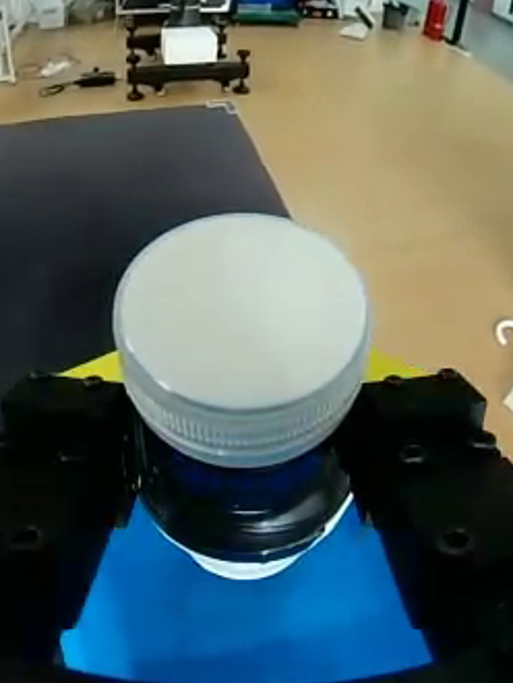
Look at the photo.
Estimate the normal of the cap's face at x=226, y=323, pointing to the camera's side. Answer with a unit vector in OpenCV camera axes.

[0.01, -0.52, -0.85]

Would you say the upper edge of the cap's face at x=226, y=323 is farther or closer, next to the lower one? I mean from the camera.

farther

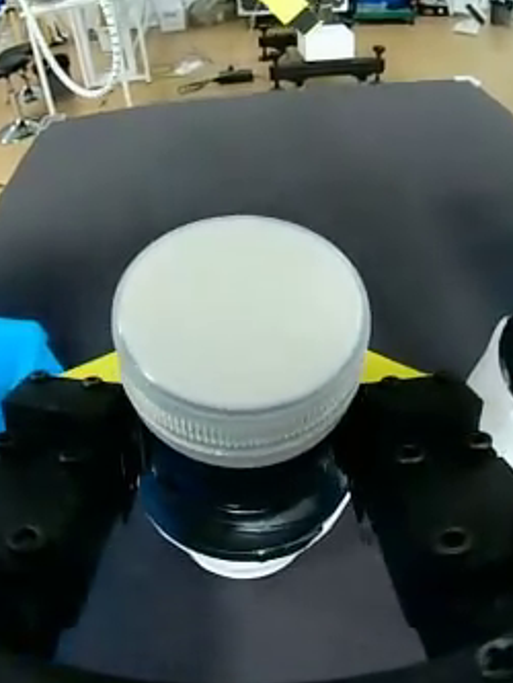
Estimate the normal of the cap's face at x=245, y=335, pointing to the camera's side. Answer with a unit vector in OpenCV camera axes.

[0.05, -0.43, -0.90]

